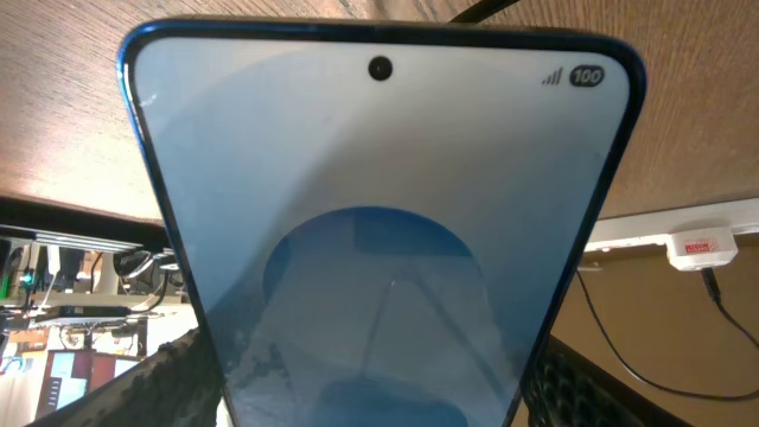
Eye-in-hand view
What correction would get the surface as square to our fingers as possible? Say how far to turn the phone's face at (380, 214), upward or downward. Turn it up by 4 deg
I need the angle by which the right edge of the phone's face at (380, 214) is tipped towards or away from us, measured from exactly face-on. Towards by 2 deg
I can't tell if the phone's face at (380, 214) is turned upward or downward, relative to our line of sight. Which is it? Down
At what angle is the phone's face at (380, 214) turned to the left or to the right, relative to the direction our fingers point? Left by 1 deg
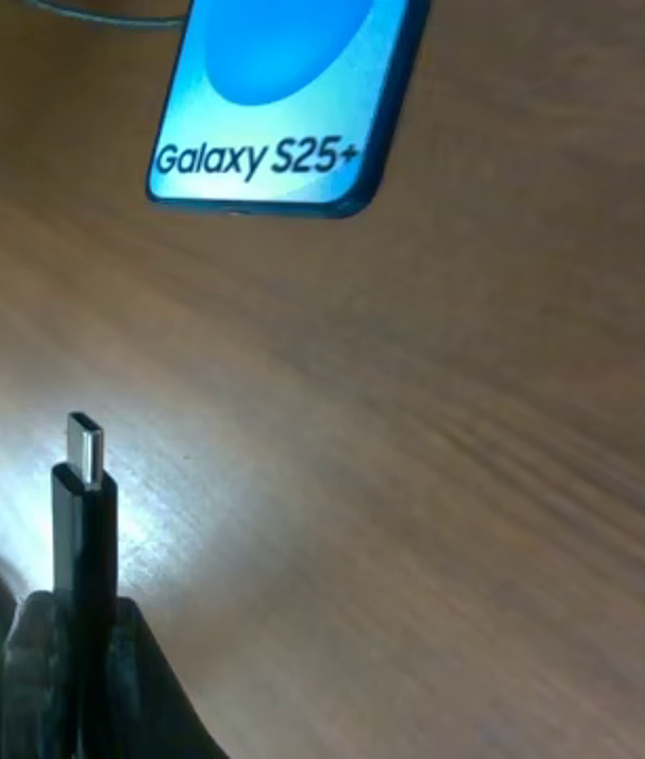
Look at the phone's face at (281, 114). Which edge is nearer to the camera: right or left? Right
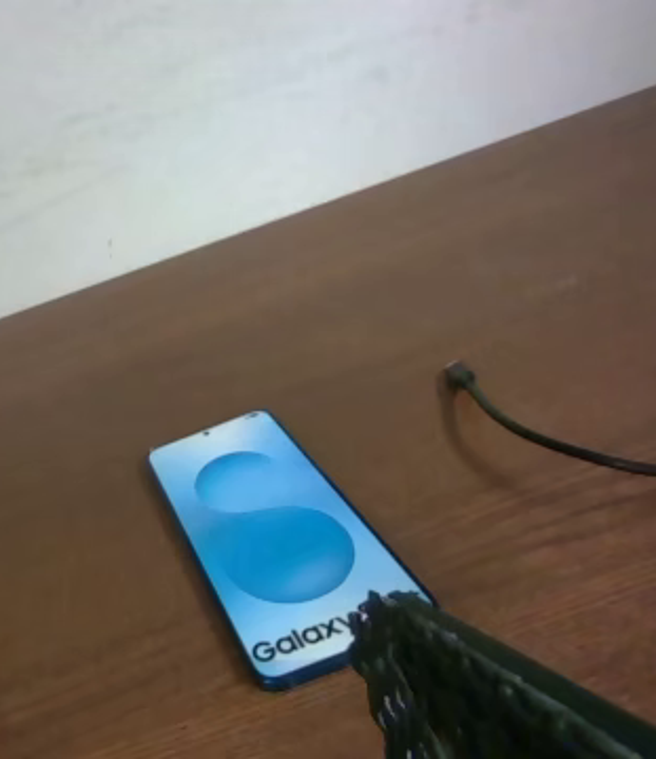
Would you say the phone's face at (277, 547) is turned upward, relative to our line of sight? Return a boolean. True
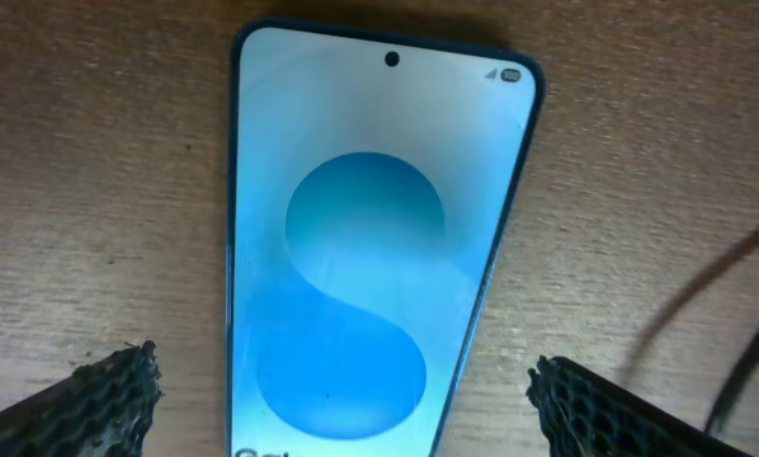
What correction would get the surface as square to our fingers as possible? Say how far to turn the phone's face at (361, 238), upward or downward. Turn it down by 3 deg
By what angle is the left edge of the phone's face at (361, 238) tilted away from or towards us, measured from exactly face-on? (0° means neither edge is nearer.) Towards by 1 deg
